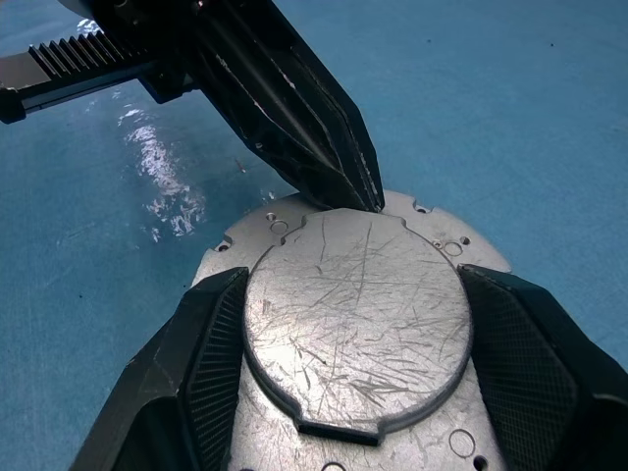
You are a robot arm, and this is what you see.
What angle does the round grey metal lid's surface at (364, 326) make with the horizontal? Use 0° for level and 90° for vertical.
4 degrees
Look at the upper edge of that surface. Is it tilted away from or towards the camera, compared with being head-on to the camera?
away
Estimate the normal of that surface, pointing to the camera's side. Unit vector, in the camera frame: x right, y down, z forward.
[-0.03, -0.65, -0.76]
